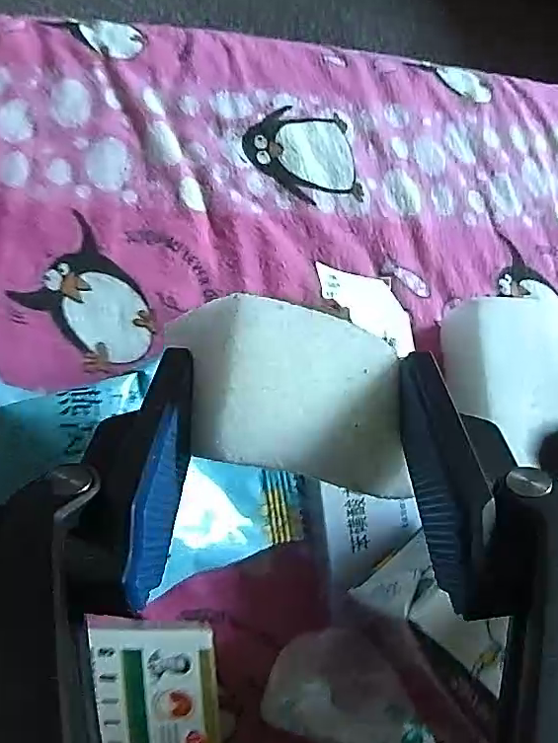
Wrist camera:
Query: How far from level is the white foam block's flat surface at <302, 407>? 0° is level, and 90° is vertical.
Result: 16°
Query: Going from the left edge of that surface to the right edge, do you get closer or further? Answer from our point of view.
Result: Further
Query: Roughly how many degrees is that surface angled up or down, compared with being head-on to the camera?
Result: Down by 5°
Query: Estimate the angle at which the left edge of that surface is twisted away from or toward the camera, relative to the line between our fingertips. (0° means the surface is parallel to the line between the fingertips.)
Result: Toward the camera by 17°
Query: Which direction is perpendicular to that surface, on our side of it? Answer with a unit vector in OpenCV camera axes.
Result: (0.28, 0.03, -0.96)
